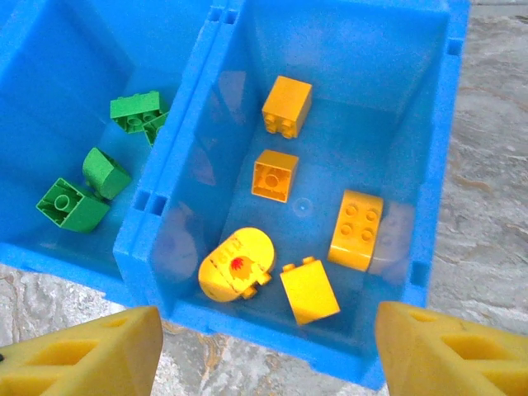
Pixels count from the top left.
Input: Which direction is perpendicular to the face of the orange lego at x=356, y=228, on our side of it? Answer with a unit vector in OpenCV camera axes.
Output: (-0.09, -0.29, -0.95)
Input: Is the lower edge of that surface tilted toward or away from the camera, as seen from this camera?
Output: toward
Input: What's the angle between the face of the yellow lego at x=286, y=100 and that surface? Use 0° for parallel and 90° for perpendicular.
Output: 2 degrees
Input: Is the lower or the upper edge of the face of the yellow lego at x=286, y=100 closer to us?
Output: the lower edge
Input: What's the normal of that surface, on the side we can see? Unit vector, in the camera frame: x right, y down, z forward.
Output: (-0.10, -0.26, -0.96)
